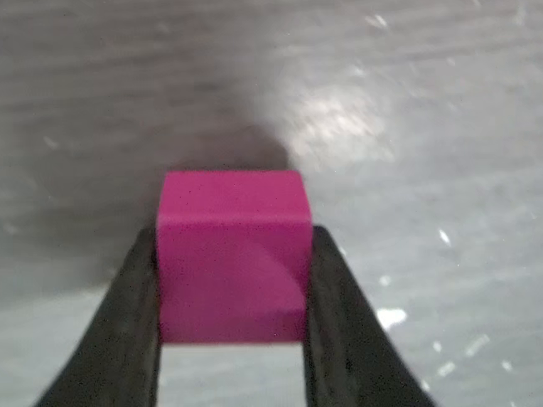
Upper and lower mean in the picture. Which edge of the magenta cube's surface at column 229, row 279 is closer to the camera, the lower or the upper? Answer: the upper edge
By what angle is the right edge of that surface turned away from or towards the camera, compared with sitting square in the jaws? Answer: 0 degrees
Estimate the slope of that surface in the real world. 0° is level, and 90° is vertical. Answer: 8 degrees
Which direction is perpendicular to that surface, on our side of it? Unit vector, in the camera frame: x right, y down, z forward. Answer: (0.10, 0.55, -0.83)
